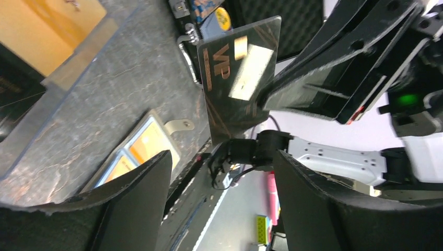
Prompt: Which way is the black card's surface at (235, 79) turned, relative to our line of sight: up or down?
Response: Down.

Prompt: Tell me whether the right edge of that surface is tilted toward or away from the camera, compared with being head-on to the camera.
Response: Away from the camera.

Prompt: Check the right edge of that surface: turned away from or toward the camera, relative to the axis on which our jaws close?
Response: Away from the camera.

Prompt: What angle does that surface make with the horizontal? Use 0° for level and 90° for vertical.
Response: 41°.

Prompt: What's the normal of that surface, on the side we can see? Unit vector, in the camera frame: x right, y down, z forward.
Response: x=0.51, y=0.56, z=-0.65

